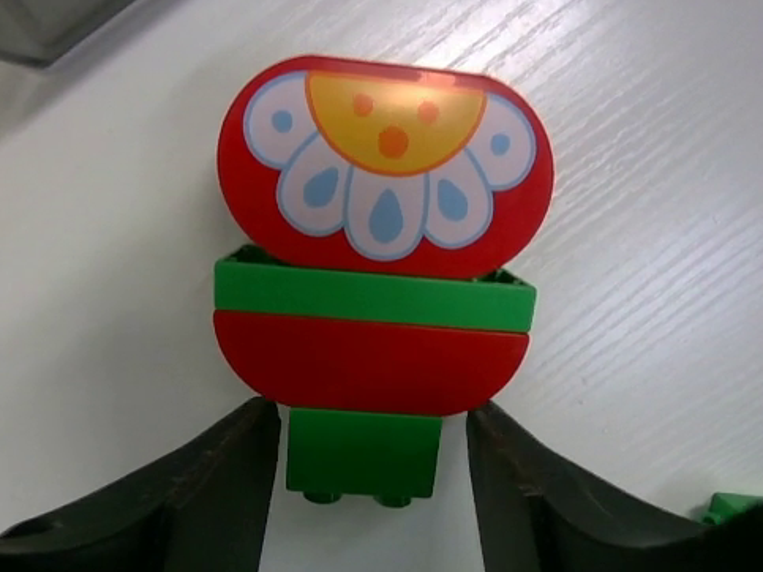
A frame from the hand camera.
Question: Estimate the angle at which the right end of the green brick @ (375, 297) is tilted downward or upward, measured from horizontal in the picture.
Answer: 6 degrees downward

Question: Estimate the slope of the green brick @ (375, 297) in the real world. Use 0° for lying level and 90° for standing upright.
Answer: 2 degrees

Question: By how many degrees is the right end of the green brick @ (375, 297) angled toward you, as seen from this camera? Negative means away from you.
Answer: -1

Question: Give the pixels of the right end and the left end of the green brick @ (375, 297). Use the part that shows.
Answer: (533, 314) and (214, 281)

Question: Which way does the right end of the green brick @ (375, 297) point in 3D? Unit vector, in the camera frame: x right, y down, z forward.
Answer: x=0.99, y=0.10, z=0.02

